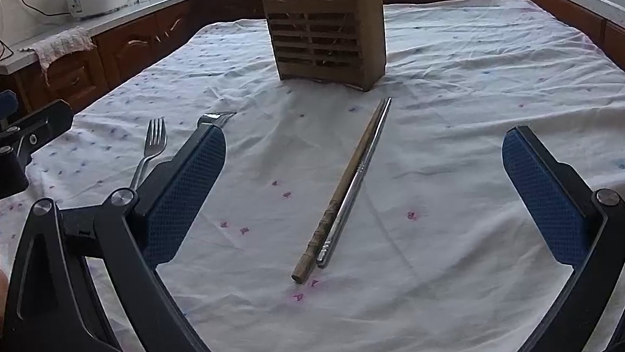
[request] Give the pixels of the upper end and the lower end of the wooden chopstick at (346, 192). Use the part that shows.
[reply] (388, 97) and (301, 284)
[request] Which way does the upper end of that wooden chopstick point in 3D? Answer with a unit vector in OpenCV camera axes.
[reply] [0.38, -0.63, 0.67]
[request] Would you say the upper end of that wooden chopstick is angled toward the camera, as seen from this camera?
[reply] nope
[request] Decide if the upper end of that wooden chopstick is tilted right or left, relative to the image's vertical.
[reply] right
